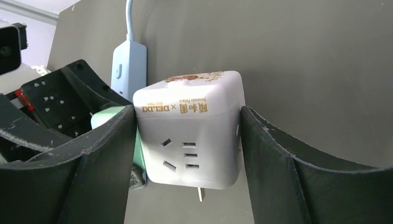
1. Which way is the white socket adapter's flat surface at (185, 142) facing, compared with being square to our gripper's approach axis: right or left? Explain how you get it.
Normal (right, down, forward): x=-0.31, y=0.33, z=-0.89
Fingers: x=0.00, y=-0.85, z=0.53
Result: Left.
